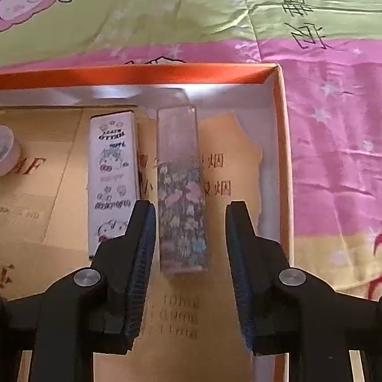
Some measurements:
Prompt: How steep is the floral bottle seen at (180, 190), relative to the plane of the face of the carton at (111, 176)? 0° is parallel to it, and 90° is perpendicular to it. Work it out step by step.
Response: Ends: lower (187, 274); upper (174, 106)
Axis, upper to lower (right, down, forward): [0.08, 0.90, -0.43]
Other normal: [-0.11, -0.43, -0.90]
Result: 0°

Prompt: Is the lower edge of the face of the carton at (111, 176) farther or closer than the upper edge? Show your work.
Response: Normal (right, down, forward): [-0.11, -0.43, -0.90]
Result: closer

